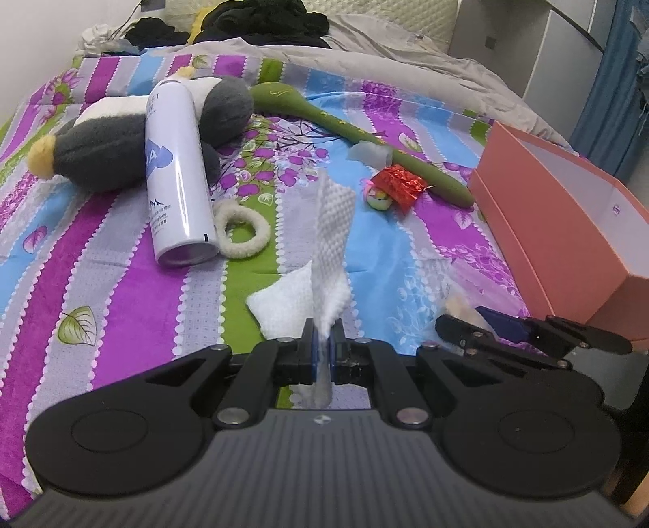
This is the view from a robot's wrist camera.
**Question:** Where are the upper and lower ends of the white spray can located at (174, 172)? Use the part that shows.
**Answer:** (167, 79) and (190, 265)

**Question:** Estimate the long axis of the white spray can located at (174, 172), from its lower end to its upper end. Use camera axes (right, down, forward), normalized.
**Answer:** x=-0.34, y=-0.92, z=0.21

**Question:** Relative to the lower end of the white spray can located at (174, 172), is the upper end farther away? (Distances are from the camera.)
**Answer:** Yes.

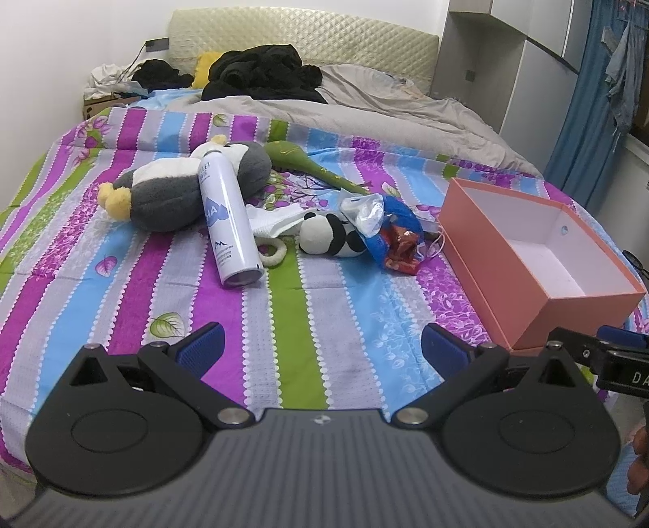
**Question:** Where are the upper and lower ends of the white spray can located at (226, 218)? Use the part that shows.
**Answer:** (210, 152) and (245, 284)

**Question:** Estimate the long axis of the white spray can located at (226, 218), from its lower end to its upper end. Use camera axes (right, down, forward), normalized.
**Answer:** x=-0.37, y=-0.88, z=0.30

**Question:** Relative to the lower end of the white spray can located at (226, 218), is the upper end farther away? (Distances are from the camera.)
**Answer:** Yes.

